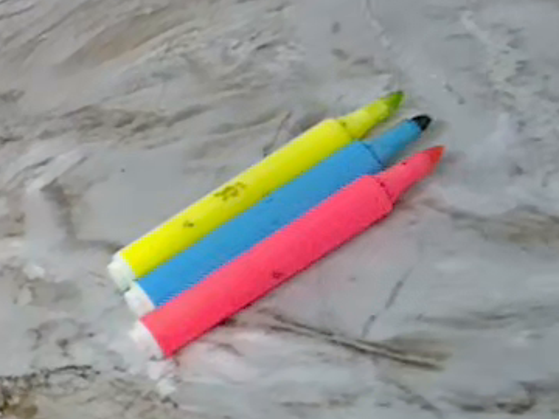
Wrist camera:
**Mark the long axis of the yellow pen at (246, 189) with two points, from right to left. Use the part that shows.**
(401, 91) and (110, 275)

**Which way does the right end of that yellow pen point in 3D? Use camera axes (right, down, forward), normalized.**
(0.77, -0.53, 0.36)

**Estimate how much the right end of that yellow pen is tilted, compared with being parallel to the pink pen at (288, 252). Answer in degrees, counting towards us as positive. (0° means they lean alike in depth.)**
0

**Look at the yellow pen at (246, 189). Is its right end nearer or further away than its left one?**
further away

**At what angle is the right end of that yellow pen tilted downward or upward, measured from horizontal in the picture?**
32° up

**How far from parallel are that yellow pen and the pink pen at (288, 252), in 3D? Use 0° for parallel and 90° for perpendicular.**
1°

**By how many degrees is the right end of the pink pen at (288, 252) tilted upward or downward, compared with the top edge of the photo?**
33° up

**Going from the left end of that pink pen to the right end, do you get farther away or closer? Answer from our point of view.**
farther away

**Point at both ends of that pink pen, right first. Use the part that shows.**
(443, 150) and (150, 341)

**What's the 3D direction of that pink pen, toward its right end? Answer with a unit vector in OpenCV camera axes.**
(0.76, -0.55, 0.35)

